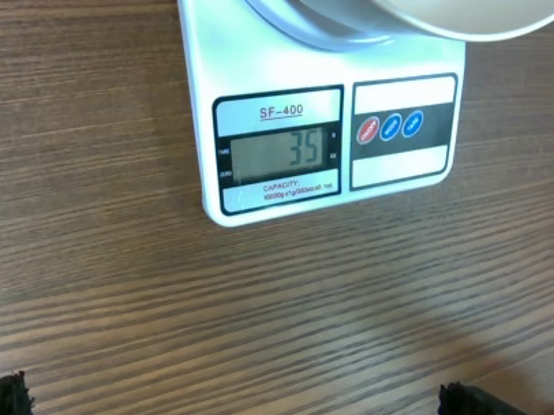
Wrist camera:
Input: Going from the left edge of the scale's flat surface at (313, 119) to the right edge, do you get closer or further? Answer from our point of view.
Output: Further.
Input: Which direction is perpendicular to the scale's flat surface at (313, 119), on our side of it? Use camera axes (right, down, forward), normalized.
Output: [0.43, 0.28, -0.86]
